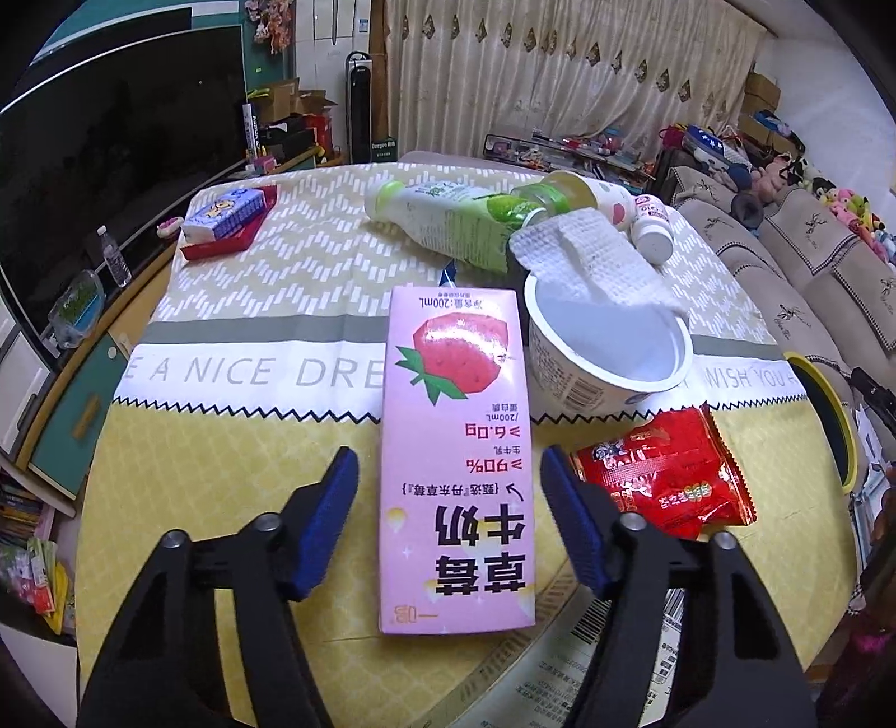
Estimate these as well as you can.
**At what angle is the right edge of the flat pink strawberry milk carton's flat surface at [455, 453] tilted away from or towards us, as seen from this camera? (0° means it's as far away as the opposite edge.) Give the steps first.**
Normal (right, down, forward): x=0.04, y=-0.40, z=-0.91
Result: 3 degrees away

